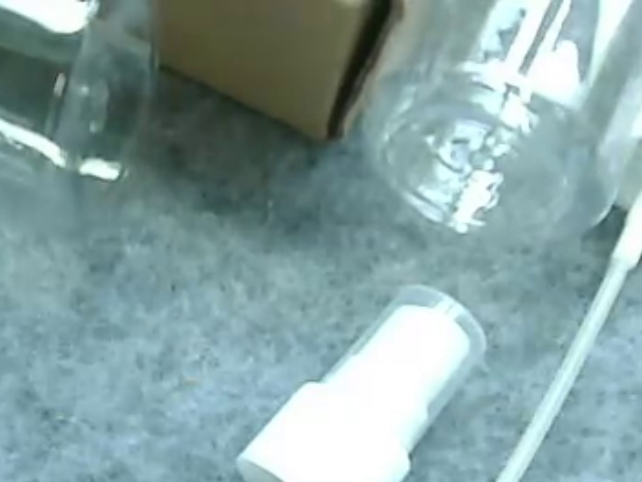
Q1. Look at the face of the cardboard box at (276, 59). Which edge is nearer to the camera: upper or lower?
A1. Upper.

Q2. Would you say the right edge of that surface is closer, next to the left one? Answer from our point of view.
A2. Yep.

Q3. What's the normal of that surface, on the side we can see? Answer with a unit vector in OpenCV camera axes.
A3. x=-0.39, y=0.85, z=-0.36

